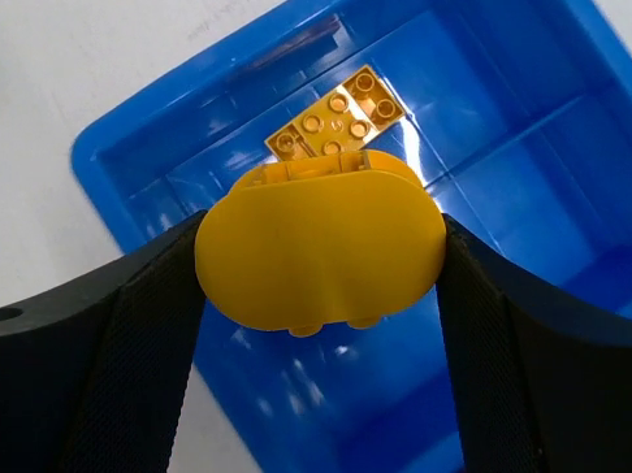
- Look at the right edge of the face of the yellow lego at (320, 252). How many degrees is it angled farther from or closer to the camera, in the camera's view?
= 2 degrees closer to the camera.
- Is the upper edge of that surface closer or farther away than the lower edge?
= Closer.
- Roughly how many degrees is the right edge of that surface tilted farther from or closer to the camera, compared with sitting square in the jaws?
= 1 degree farther from the camera.
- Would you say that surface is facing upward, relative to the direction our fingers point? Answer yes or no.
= Yes.
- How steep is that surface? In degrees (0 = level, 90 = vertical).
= 16 degrees.
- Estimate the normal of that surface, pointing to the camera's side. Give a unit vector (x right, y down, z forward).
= (-0.04, 0.30, -0.95)
